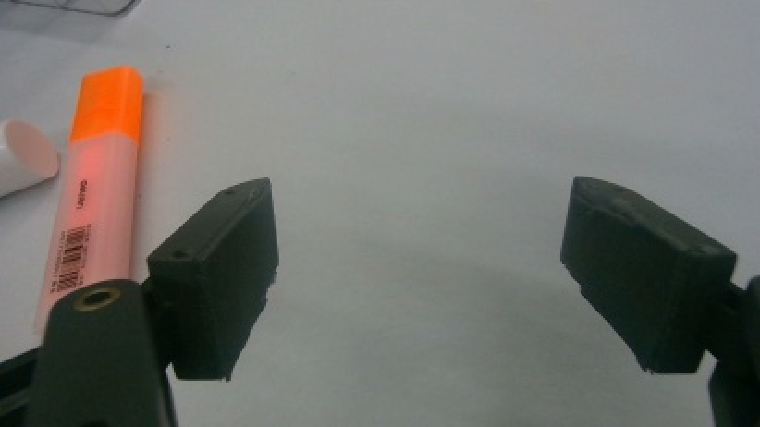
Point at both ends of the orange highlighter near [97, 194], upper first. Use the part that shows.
[121, 65] and [72, 328]
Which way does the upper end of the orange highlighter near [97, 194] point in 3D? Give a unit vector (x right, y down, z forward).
(-0.18, -0.87, 0.46)
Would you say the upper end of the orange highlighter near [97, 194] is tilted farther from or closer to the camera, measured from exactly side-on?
farther
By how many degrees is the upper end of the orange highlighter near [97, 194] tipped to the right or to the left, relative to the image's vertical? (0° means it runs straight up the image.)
11° right
